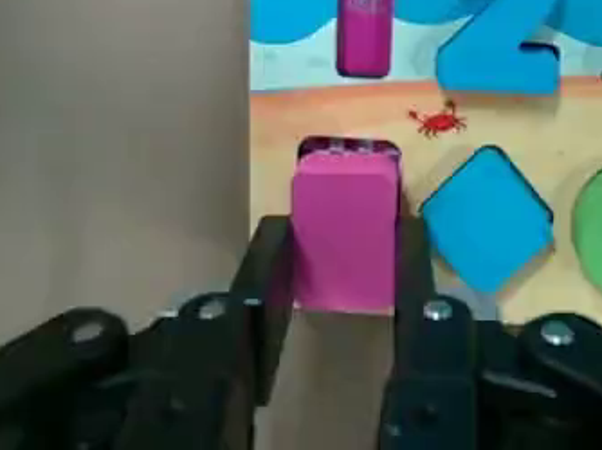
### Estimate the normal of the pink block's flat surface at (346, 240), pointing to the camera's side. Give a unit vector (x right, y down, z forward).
(-0.09, 0.36, -0.93)

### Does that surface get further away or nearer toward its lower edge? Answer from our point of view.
further away

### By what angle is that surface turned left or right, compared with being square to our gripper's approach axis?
right by 2°

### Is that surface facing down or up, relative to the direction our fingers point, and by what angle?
up by 2°

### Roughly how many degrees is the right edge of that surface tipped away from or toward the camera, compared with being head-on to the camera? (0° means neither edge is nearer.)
toward by 2°

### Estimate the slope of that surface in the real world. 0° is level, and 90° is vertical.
7°

